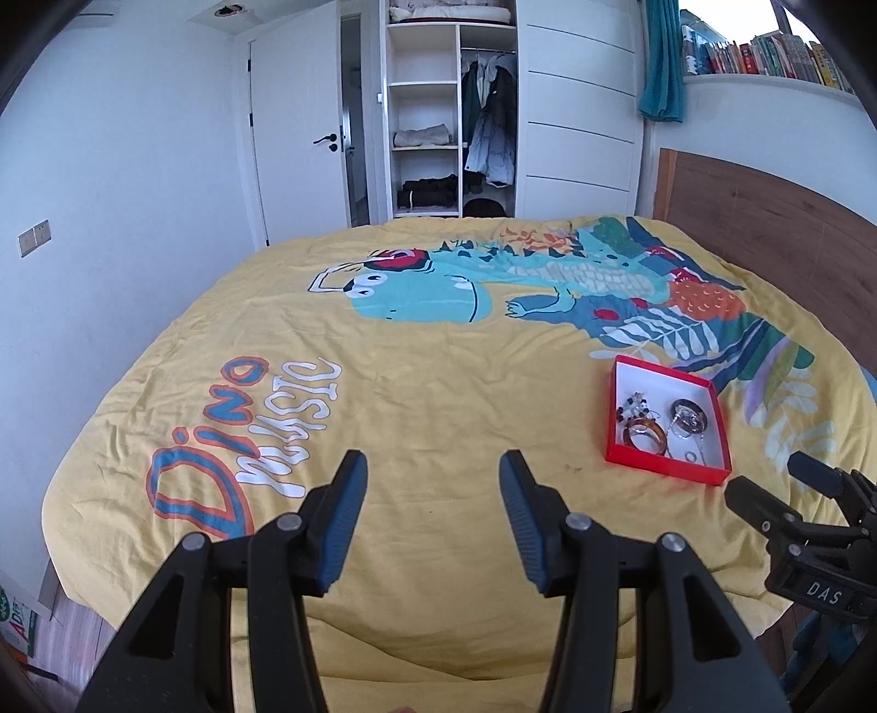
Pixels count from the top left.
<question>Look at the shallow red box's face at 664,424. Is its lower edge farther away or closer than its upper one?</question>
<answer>closer</answer>
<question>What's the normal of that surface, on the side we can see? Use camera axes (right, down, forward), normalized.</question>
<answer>(-0.04, -0.78, -0.62)</answer>
